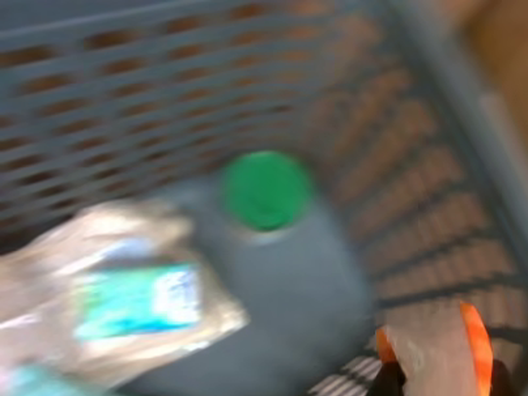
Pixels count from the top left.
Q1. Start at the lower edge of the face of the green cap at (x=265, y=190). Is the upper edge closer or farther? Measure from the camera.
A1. Farther.

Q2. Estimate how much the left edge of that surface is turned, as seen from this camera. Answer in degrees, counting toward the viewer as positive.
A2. 2

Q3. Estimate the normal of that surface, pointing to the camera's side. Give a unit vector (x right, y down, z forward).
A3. x=0.03, y=-0.26, z=-0.97

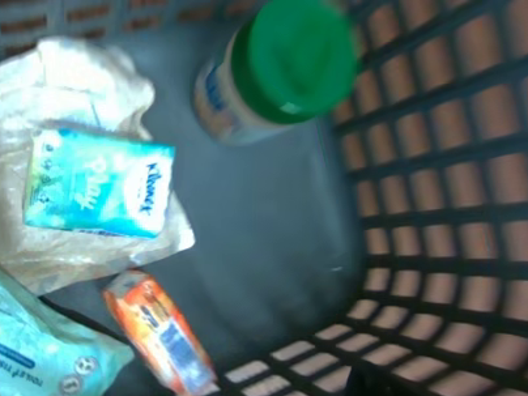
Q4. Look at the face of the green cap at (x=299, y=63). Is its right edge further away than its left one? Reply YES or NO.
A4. YES

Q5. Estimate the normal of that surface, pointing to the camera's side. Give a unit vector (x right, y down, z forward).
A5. x=0.44, y=-0.06, z=-0.90

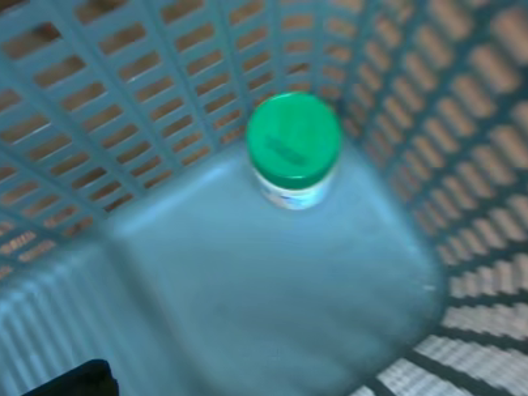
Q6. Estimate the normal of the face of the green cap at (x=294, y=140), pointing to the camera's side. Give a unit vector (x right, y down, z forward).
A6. x=-0.10, y=-0.26, z=-0.96

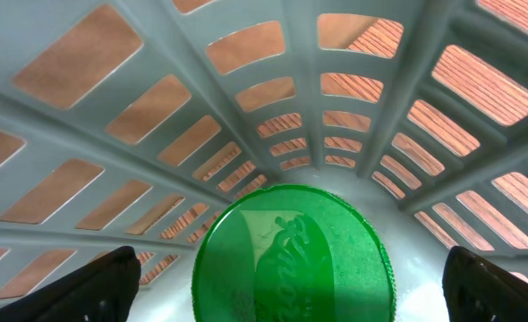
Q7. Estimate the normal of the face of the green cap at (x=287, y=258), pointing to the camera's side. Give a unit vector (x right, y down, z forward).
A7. x=-0.24, y=-0.28, z=-0.93

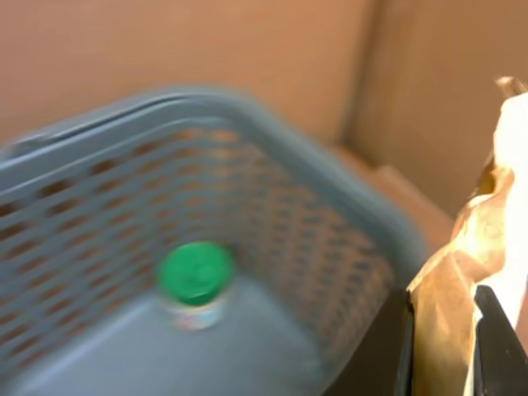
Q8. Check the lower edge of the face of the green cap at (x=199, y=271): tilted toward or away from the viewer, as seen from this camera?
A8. Toward.

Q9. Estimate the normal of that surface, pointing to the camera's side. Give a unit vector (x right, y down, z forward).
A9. x=-0.03, y=-0.56, z=-0.83

